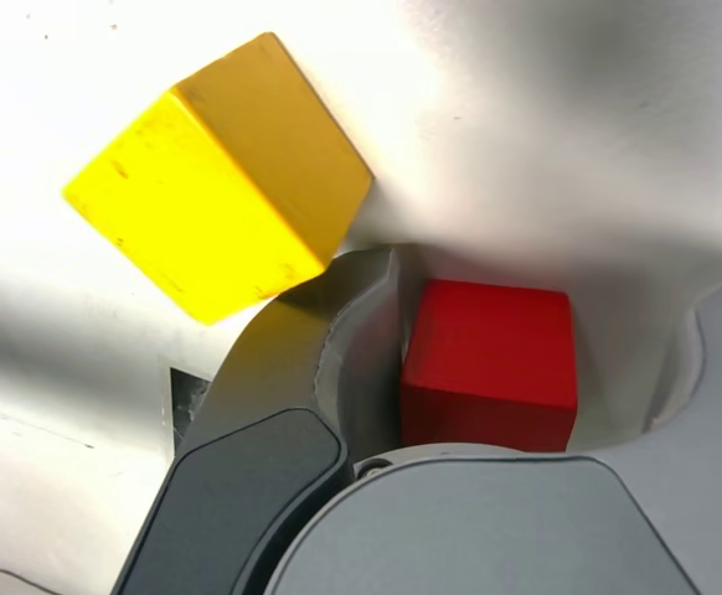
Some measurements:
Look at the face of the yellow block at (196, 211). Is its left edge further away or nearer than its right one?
Further away
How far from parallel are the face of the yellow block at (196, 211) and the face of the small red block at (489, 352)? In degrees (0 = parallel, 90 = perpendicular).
86°
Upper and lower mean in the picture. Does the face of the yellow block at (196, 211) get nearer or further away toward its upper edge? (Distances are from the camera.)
Nearer
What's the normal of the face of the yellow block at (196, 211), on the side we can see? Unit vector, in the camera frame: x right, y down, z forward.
(-0.25, 0.60, -0.76)
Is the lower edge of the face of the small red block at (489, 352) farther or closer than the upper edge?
Closer
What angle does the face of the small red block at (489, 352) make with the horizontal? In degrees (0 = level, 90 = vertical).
90°
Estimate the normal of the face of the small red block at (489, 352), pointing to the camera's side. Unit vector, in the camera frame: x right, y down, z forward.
(-0.09, -0.75, -0.65)
